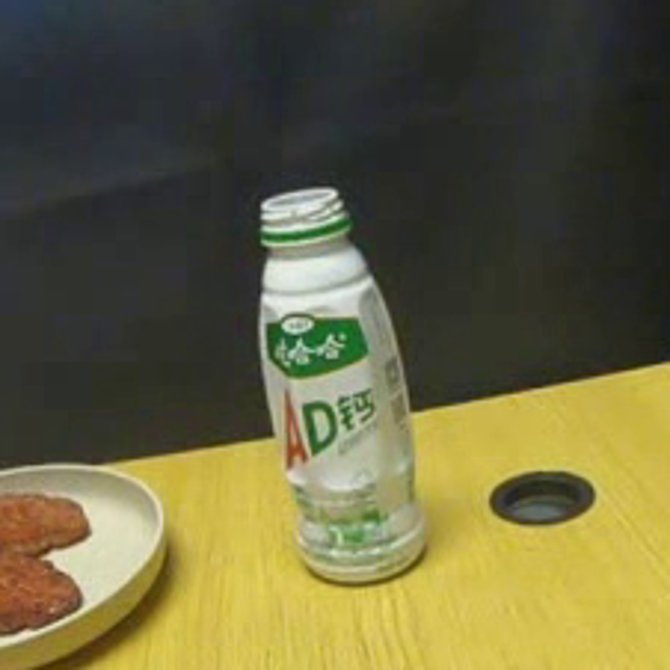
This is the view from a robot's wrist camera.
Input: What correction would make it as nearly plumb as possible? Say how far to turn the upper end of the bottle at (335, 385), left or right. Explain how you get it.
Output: Ends: upper (298, 190); lower (367, 581)
Axis, lower to upper (right, down, forward): [-0.15, -0.97, -0.21]
Up: [-0.17, -0.94, -0.28]
Result: turn it 2 degrees left
